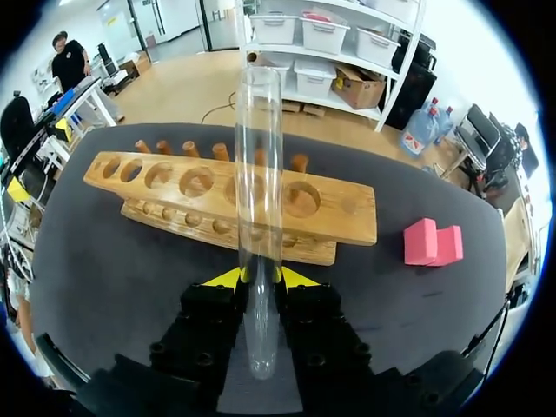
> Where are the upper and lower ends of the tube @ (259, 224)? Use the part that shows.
(259, 67) and (264, 379)
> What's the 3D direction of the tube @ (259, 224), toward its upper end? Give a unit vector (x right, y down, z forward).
(0.00, -0.99, -0.10)
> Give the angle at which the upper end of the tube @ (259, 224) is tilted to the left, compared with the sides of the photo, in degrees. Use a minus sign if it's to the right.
1
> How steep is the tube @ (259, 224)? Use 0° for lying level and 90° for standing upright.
30 deg.
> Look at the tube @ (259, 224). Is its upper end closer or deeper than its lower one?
Closer.
